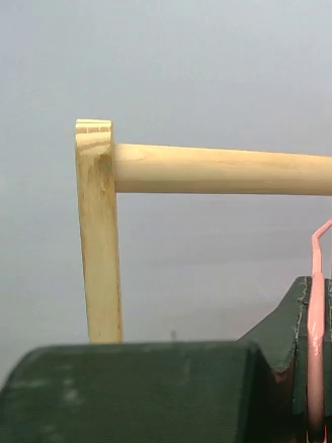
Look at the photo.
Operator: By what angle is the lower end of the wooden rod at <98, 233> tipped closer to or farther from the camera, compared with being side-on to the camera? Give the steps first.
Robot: Ends: lower <106, 343>; upper <92, 120>
Axis, upper to lower (right, down, forward): x=0.00, y=0.97, z=0.25
Result: 17 degrees farther
